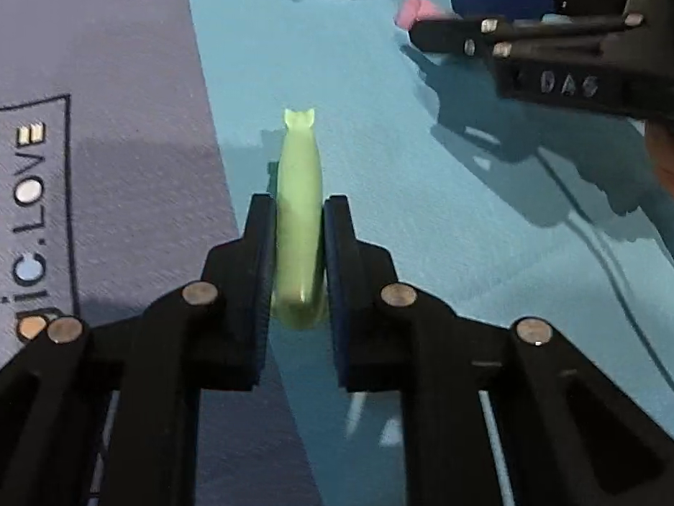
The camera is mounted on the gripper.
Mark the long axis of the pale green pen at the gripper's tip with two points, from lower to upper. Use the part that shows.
[297, 329] and [299, 108]
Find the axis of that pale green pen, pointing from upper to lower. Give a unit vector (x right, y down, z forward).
(0.04, 0.92, -0.39)
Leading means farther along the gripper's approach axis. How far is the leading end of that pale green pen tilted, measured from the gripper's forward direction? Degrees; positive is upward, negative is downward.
32
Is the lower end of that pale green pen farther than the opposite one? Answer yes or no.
no
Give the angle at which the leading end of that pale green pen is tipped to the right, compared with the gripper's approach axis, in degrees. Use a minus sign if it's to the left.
0
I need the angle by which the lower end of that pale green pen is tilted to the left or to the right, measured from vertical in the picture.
0°
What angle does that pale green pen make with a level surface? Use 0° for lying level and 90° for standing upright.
6°
